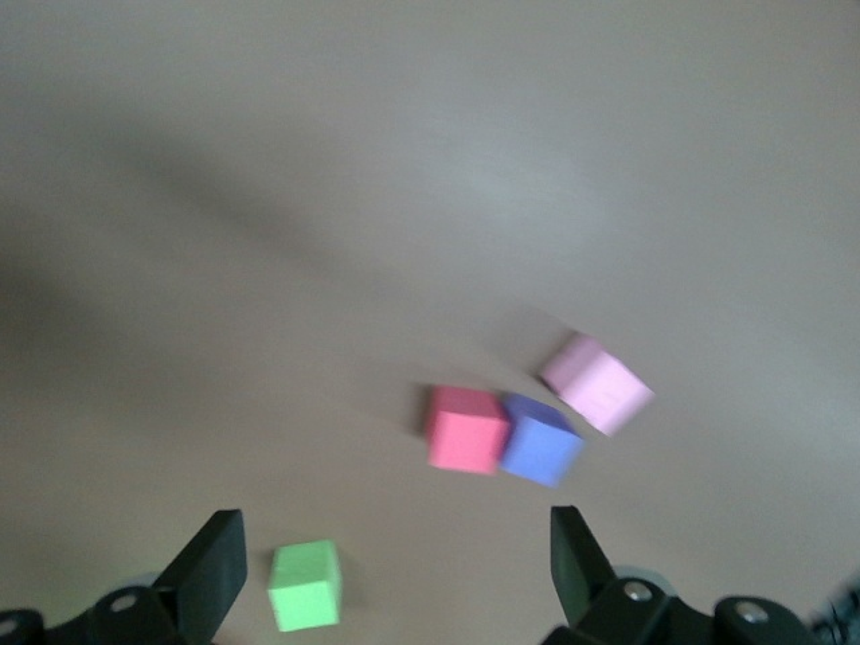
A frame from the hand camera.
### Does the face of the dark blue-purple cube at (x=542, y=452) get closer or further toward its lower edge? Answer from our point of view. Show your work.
Normal (right, down, forward): (0.12, 0.31, -0.94)
Result: Further.

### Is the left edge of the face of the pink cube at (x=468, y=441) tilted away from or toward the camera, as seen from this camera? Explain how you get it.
Normal (right, down, forward): (0.11, 0.33, -0.94)
Result: Toward the camera.

